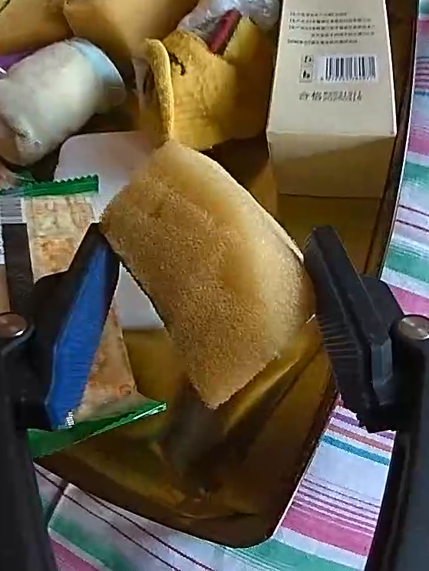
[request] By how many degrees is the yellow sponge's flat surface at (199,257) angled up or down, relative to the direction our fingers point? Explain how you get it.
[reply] Normal (right, down, forward): [-0.35, -0.08, -0.93]
Fingers: [-0.01, -0.59, 0.81]
Result: 41° up
